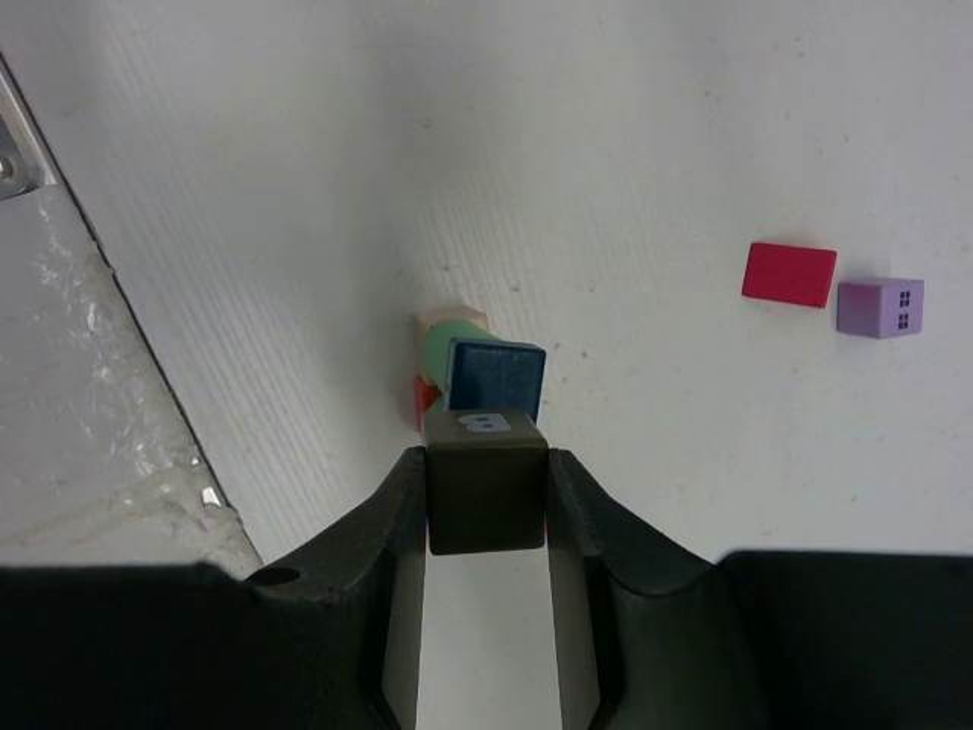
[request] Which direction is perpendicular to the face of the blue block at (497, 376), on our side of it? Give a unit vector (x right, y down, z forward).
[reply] (0.25, 0.16, -0.95)
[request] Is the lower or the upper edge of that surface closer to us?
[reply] Upper
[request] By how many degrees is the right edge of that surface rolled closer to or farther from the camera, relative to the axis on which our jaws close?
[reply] Farther by 16 deg
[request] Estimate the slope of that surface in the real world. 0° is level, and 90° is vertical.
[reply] 2 deg
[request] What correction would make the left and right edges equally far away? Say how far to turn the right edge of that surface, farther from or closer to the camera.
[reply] Turn it closer to the camera by 16 deg
